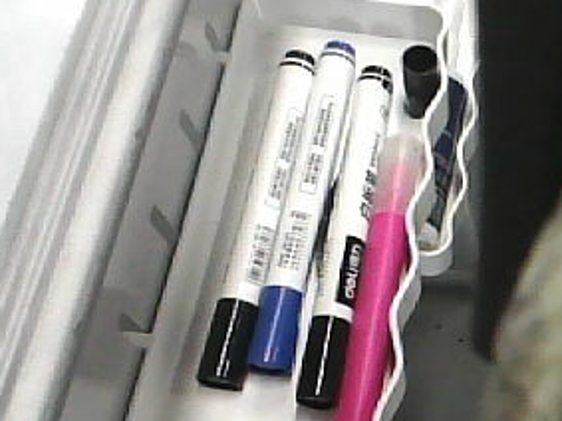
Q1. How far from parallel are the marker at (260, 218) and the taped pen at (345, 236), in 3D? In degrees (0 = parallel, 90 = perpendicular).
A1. 4 degrees.

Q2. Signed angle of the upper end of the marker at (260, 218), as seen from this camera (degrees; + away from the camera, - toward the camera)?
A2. 25

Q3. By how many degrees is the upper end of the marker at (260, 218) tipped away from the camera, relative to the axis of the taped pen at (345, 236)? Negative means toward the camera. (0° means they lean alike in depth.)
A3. -4

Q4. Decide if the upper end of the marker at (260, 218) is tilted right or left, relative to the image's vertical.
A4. Right.

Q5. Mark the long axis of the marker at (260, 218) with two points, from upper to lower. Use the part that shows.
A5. (303, 52) and (215, 387)

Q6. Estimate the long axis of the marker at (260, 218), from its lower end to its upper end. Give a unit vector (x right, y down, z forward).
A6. [0.22, -0.88, 0.43]

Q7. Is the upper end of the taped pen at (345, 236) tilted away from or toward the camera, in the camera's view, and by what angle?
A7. Away by 29 degrees.

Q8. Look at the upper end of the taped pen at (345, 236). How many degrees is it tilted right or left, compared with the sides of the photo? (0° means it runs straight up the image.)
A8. Right by 10 degrees.

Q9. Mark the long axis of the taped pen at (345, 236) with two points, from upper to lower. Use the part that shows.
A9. (375, 66) and (315, 408)

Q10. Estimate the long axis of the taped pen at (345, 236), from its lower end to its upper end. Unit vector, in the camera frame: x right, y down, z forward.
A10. [0.18, -0.85, 0.49]

